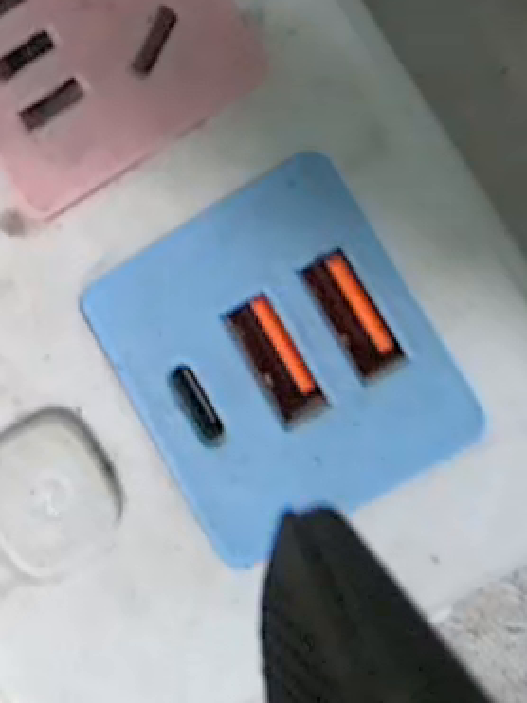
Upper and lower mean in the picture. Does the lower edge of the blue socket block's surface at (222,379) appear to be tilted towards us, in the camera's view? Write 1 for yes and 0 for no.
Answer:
0
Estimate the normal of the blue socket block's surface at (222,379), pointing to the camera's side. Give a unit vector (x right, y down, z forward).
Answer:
x=0.05, y=0.29, z=-0.95
